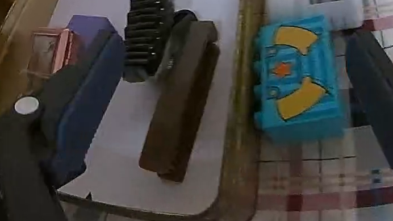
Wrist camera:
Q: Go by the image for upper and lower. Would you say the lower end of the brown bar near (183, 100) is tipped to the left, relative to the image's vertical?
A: Yep
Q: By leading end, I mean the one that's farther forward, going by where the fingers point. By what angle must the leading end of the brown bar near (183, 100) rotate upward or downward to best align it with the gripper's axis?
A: Turn it 27° down
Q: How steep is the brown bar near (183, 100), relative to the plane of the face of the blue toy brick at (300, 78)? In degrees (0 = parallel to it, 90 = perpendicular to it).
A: 2°
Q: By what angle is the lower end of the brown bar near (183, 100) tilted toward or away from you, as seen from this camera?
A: 21° toward
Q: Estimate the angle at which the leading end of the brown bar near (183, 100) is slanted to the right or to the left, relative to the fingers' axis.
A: 15° right
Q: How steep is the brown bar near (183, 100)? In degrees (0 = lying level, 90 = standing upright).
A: 2°
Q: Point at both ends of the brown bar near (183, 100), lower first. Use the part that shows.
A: (156, 177) and (210, 21)
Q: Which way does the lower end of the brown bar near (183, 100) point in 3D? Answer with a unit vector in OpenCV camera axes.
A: [-0.29, 0.90, -0.32]
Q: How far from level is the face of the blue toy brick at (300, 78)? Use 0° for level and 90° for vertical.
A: 2°
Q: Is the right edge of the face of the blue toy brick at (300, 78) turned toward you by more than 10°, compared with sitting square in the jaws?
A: Yep
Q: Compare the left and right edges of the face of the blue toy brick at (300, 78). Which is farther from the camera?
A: Left
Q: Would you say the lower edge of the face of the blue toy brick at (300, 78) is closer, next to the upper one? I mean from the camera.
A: Yep
